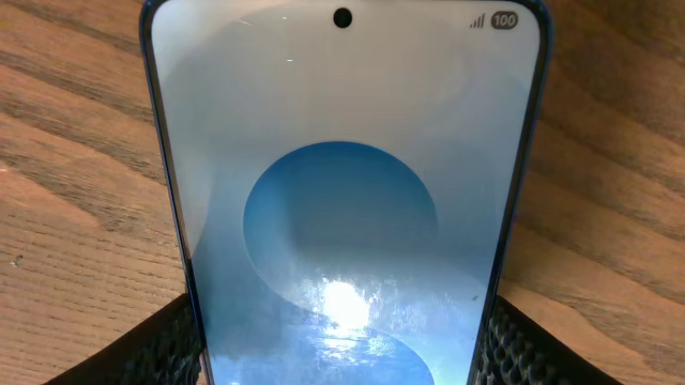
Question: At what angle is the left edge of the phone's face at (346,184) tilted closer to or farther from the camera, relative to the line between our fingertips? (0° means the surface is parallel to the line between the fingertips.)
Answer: farther from the camera by 2°

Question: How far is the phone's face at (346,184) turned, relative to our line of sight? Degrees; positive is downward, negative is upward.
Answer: 22

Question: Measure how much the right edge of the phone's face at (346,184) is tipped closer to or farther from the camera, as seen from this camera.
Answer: closer to the camera by 2°

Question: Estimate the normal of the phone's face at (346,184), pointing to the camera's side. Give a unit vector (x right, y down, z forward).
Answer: (-0.04, 0.39, -0.92)

